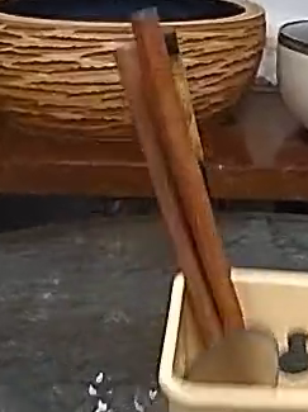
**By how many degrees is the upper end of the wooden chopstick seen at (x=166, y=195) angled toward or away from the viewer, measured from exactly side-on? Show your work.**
Ends: upper (x=121, y=44); lower (x=214, y=345)
Axis, lower to upper (right, down, forward): x=-0.29, y=-0.95, z=-0.14
Result: 8 degrees toward the viewer

